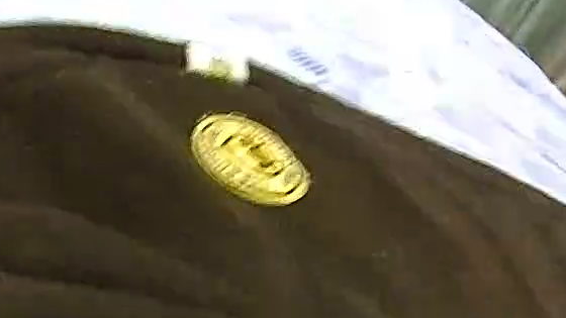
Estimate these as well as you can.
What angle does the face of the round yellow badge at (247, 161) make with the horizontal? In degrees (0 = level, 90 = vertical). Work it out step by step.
Normal (right, down, forward): [0.49, -0.72, -0.49]
Up: [0.39, -0.74, -0.55]
Result: 6 deg
